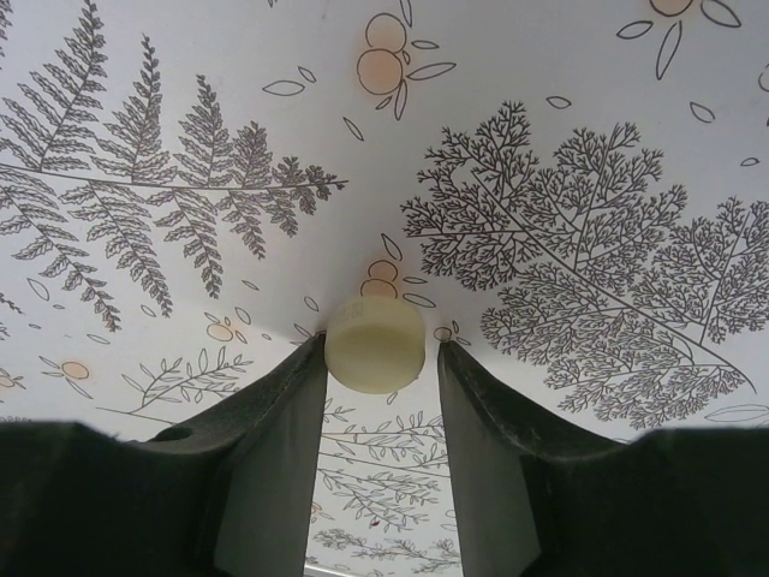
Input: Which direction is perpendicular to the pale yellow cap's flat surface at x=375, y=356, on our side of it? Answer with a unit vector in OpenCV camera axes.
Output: [-0.02, 0.45, -0.89]
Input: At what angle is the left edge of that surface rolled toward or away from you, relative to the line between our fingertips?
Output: 1 degree away
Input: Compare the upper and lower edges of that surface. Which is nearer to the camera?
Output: Upper
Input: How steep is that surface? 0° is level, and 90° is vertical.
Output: 7 degrees
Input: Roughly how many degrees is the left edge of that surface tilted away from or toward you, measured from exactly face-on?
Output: 3 degrees away
